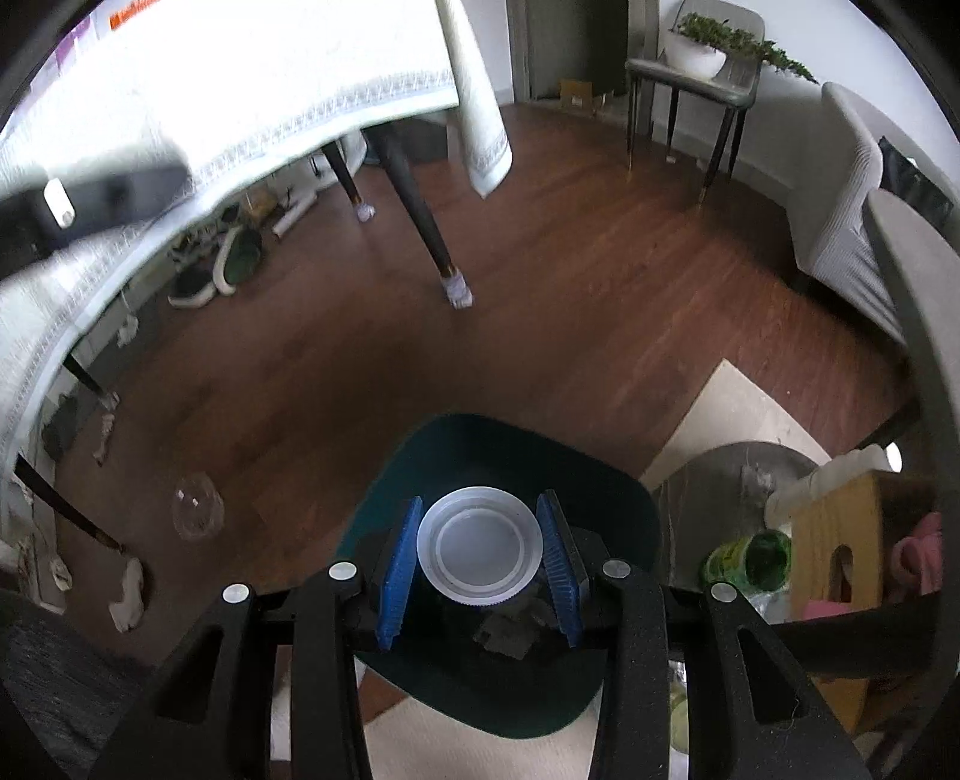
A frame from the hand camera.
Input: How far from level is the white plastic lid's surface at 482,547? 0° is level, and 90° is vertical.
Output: 5 deg.
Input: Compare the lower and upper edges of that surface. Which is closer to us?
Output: Lower.
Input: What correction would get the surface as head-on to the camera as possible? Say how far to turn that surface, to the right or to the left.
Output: Turn it 2 deg right.
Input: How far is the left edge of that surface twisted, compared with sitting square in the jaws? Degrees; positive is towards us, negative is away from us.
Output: -3
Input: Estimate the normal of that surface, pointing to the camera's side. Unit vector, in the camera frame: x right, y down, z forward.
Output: x=-0.04, y=-0.58, z=-0.81
